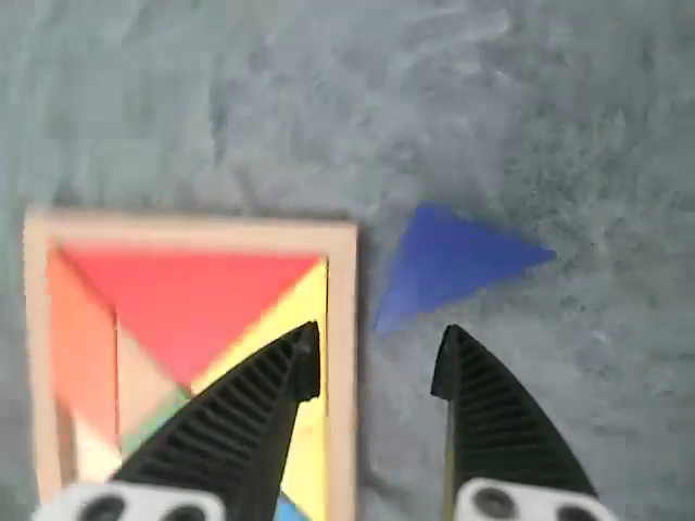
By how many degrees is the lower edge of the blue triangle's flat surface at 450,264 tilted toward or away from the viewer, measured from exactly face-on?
away from the viewer by 6°
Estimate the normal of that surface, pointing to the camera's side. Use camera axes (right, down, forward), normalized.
[-0.15, 0.09, -0.98]
